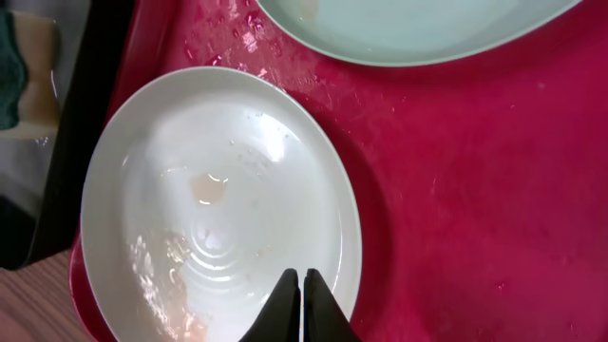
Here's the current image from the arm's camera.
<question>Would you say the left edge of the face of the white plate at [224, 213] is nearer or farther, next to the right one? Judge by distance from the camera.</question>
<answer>farther</answer>
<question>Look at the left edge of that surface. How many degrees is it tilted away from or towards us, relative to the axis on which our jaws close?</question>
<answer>away by 20°</answer>
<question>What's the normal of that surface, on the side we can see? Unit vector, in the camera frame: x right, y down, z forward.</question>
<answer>(-0.34, 0.03, -0.94)</answer>
